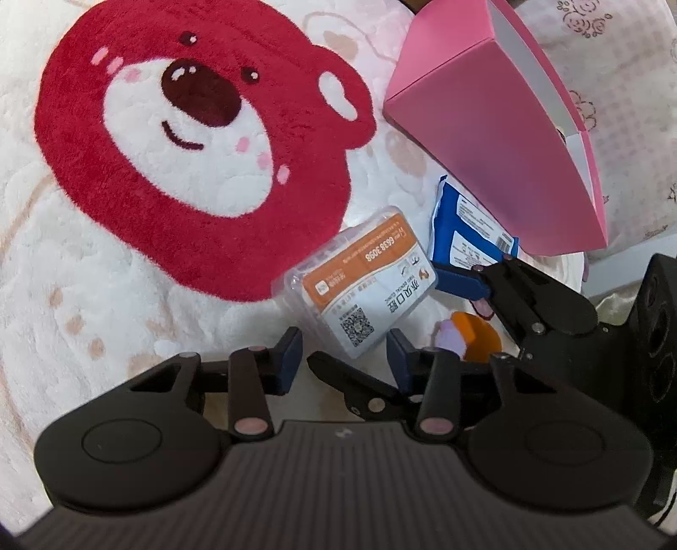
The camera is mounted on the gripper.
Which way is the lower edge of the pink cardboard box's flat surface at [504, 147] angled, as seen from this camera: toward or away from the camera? away from the camera
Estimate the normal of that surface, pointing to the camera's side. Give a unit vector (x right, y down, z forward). x=-0.30, y=0.91, z=-0.28
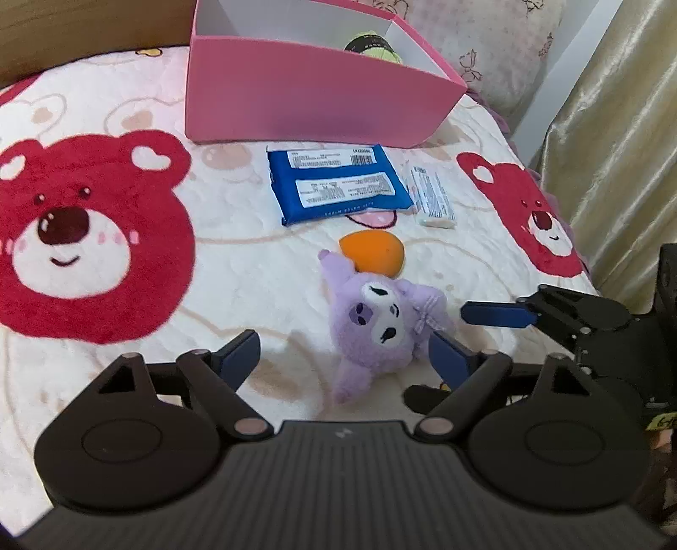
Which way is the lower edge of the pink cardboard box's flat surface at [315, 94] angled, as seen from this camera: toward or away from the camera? away from the camera
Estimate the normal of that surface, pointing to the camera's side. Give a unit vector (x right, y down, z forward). x=0.28, y=0.91, z=-0.30
